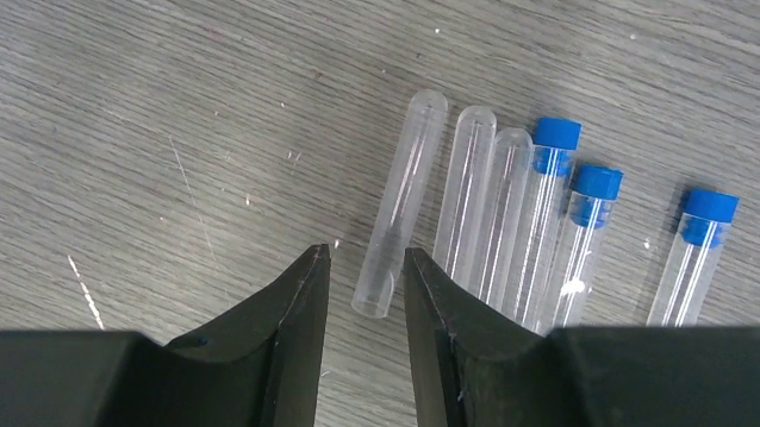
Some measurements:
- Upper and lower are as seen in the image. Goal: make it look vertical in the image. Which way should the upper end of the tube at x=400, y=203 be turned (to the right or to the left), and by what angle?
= turn it left by 17°
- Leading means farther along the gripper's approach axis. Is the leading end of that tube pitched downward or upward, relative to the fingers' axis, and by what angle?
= up by 50°
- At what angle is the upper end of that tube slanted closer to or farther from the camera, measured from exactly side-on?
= closer by 10°
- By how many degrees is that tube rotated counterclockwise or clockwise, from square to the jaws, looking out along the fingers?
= CW by 21°
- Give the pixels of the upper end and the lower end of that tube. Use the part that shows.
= x=434, y=91 and x=366, y=315
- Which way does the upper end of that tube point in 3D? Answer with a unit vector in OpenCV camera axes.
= x=0.28, y=-0.94, z=-0.20
